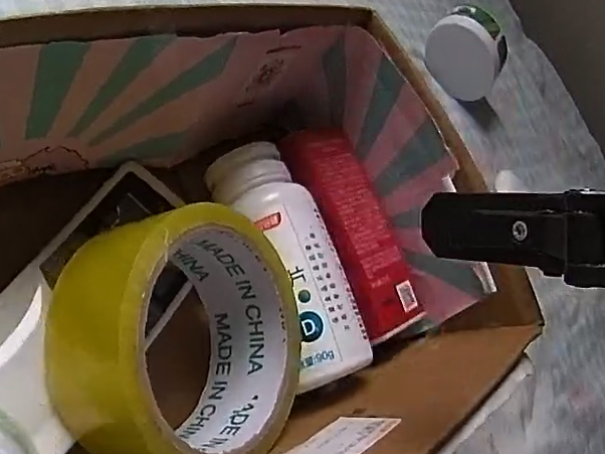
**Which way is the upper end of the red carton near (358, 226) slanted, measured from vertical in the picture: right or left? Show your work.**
Ends: upper (304, 125); lower (404, 331)
Result: Left

